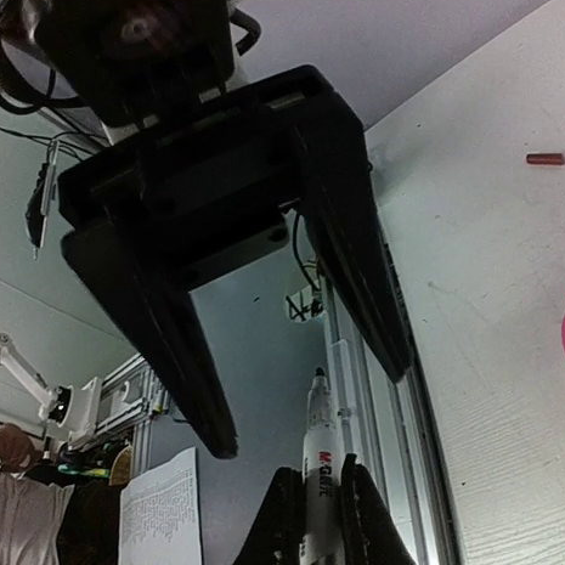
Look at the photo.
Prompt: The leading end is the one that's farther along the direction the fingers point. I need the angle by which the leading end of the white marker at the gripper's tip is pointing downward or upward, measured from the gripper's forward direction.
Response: 4 degrees down

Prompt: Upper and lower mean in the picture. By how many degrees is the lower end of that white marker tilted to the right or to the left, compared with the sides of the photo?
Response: 0 degrees

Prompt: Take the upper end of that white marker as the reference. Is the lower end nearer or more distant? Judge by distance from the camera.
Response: Nearer

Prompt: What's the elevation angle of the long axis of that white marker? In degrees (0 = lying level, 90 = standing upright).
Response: 23 degrees

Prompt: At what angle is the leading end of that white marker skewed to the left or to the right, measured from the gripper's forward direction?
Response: 0 degrees

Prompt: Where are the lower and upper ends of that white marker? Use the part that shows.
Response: (323, 564) and (321, 368)

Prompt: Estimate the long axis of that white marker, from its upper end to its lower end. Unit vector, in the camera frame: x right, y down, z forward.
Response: (-0.08, 0.40, -0.91)

